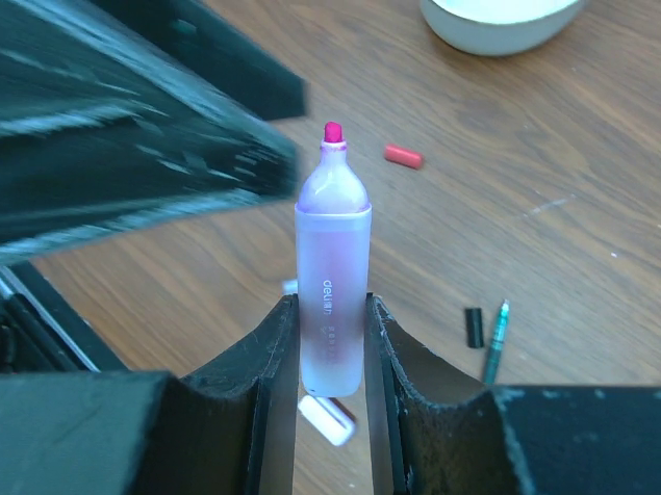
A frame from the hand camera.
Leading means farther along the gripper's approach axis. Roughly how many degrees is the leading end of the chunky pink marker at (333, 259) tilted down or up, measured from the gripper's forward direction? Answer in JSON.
{"direction": "up", "degrees": 66}
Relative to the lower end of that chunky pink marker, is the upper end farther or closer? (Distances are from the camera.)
Closer
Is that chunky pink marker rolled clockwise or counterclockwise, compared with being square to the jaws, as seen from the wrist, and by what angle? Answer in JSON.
{"direction": "clockwise", "degrees": 1}
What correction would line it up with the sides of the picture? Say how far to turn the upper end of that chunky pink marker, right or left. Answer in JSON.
{"turn": "left", "degrees": 1}
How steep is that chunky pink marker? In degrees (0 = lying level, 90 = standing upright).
31 deg
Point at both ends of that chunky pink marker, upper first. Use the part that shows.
(336, 122) and (331, 396)
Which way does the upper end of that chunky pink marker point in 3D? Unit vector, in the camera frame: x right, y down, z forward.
x=0.01, y=-0.91, z=-0.42
